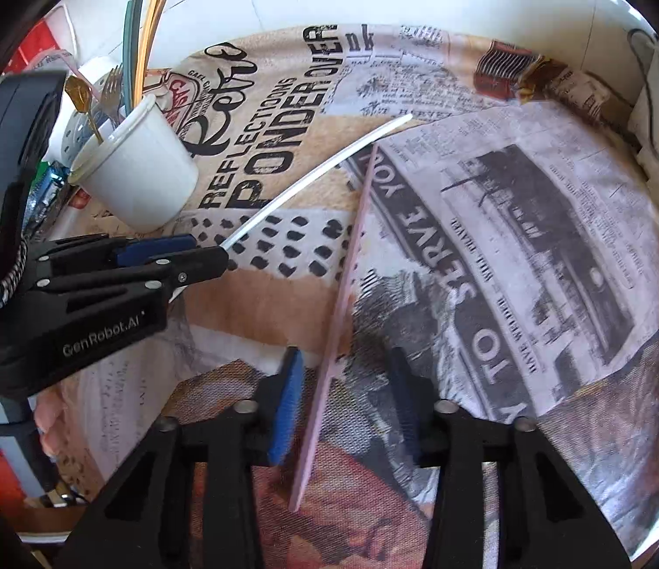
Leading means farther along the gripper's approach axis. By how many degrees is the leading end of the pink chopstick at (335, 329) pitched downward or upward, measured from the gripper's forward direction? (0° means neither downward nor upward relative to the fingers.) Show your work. Ends: upper (376, 143); lower (294, 512)
Axis, lower to upper (right, down, forward): (0.22, -0.92, 0.33)
Fingers: (0.04, -0.24, 0.97)
Result: 56 degrees up
